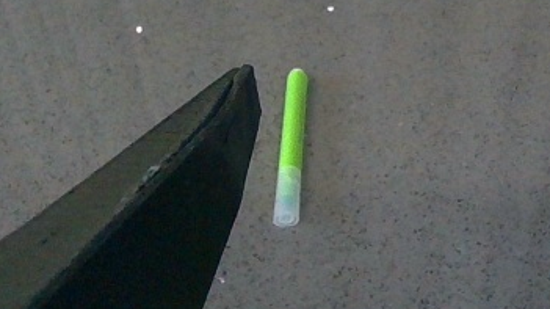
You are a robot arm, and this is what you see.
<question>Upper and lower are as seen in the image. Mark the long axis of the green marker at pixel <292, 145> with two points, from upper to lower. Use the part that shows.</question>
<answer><297, 69> and <286, 226></answer>
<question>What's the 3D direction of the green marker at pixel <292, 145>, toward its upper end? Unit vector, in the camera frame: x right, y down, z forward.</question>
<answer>(0.05, -0.77, 0.64)</answer>
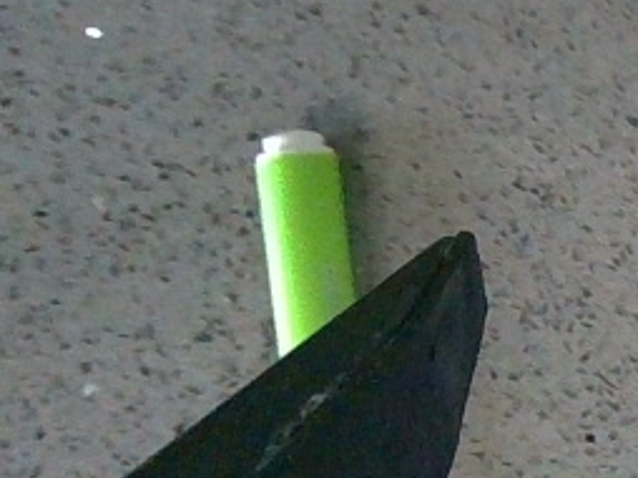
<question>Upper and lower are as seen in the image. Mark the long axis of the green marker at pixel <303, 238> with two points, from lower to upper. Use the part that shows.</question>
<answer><313, 347> and <294, 131></answer>
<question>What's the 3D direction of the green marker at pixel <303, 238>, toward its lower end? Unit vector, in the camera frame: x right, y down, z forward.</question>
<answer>(0.12, 0.99, -0.12)</answer>
